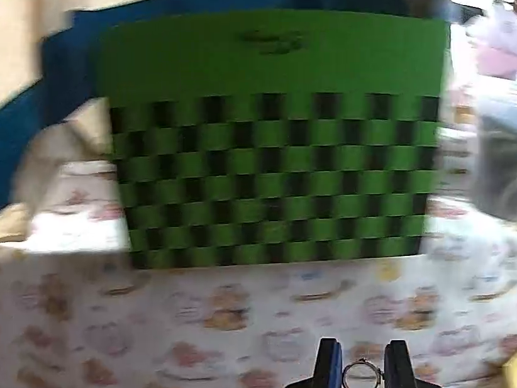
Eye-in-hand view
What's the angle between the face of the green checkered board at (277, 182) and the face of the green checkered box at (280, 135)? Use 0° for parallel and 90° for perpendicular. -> 0 deg
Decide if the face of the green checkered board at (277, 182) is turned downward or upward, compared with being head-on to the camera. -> Down
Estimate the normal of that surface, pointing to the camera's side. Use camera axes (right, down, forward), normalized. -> (-0.03, 0.37, -0.93)
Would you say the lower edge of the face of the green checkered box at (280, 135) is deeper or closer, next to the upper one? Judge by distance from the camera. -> Deeper
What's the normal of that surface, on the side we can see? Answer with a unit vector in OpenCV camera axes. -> (-0.03, 0.37, -0.93)
